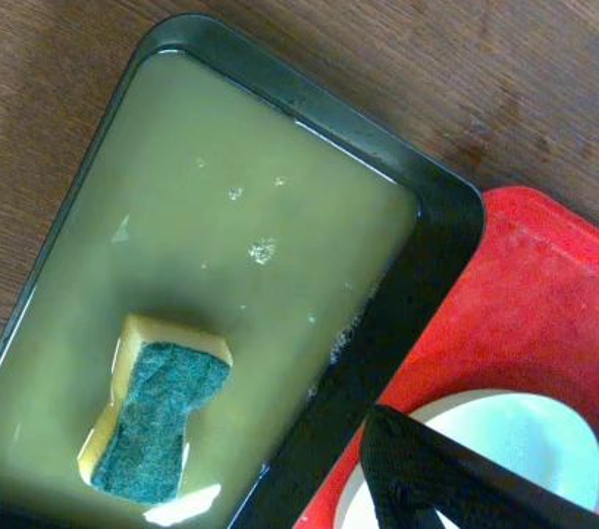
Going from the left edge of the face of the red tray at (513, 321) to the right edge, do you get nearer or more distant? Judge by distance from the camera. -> more distant
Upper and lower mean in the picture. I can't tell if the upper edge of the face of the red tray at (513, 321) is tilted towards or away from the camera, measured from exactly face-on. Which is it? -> towards
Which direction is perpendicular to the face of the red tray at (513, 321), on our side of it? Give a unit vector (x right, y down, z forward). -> x=0.47, y=0.27, z=-0.84
